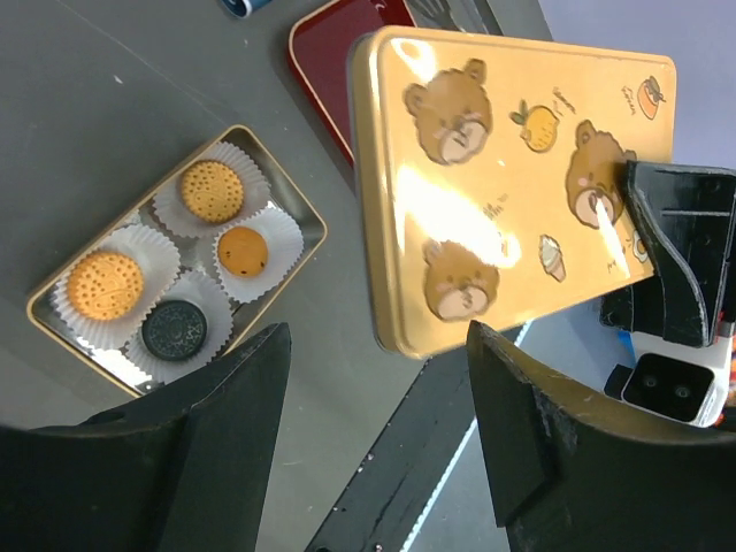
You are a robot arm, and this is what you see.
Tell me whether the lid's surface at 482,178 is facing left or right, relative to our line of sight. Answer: right
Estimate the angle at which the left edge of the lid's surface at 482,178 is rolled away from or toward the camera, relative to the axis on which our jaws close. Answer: toward by 32 degrees
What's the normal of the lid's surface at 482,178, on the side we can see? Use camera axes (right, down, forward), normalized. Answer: [0.51, 0.13, -0.85]
